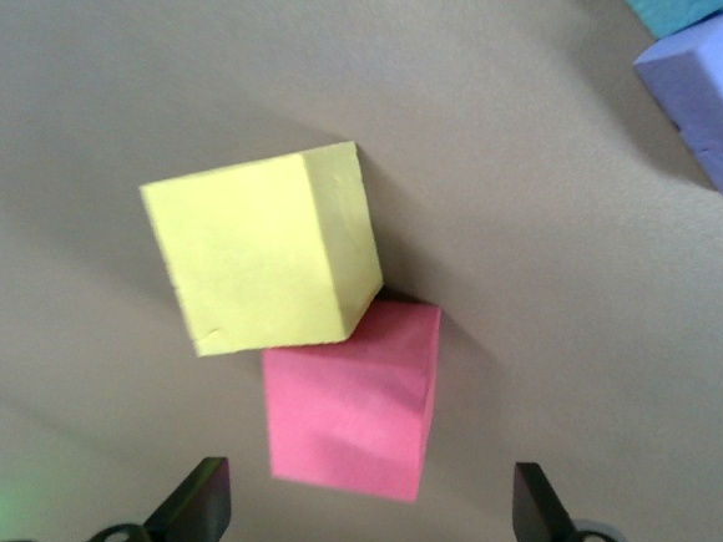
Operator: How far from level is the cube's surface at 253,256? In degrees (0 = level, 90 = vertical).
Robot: 1°
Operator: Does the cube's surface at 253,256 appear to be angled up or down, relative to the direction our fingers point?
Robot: Down
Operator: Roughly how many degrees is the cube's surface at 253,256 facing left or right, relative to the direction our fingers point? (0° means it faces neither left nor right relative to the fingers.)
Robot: 11° left
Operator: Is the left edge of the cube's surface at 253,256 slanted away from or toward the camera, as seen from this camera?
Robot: Away
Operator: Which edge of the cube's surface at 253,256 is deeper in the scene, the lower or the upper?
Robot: Lower
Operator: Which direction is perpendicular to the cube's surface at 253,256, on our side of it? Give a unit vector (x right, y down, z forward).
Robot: [-0.26, 0.29, -0.92]
